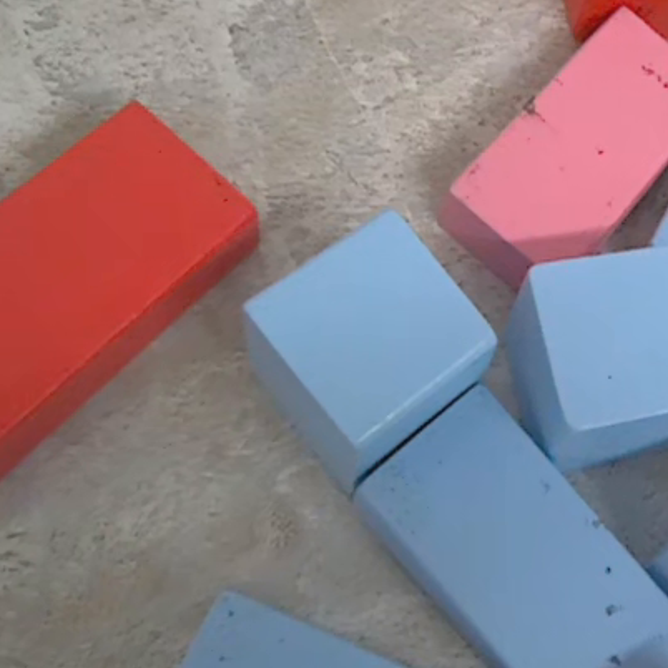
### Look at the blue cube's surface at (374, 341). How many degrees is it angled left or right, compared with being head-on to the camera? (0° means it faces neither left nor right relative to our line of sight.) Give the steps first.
Normal (right, down, forward): (0.02, -0.33, -0.94)
Result: Right by 3°

